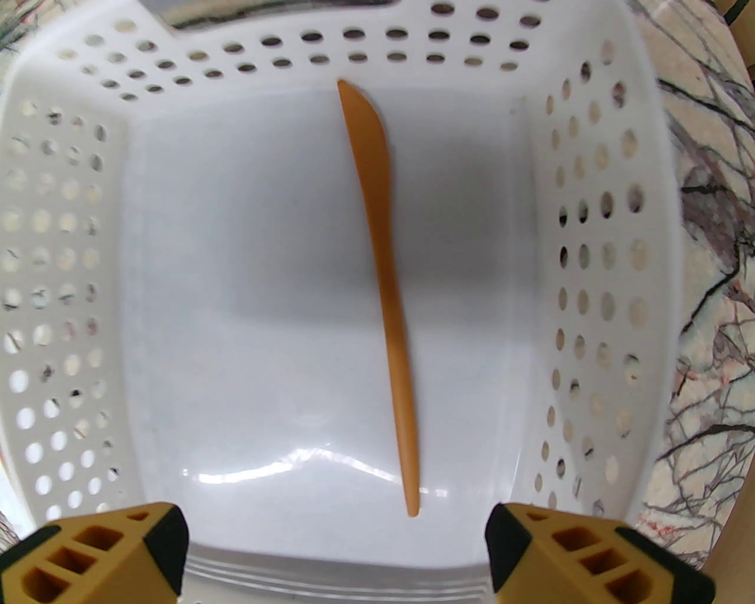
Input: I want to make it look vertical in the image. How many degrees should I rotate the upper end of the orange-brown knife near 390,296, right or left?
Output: Turn it 7° right.
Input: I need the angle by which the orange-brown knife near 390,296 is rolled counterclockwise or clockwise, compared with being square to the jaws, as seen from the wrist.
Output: 8° counterclockwise.
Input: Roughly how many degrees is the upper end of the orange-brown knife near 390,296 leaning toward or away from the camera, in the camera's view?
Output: 5° toward.
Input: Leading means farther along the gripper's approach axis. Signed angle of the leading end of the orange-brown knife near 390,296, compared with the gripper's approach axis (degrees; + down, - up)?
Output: -67
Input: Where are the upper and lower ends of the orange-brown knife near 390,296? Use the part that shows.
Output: 356,77 and 412,516
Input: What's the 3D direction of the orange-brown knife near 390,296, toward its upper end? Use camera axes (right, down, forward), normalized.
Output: [-0.13, -0.99, -0.07]
